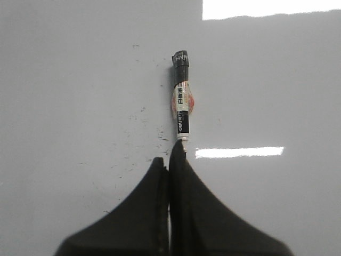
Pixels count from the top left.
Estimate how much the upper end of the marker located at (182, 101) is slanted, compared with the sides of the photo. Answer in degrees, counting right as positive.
-1
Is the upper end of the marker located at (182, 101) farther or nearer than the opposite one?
Farther
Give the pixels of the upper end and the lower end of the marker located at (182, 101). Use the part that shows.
(180, 50) and (183, 151)
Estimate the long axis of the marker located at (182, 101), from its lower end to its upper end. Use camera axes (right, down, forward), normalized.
x=-0.01, y=-0.99, z=0.17
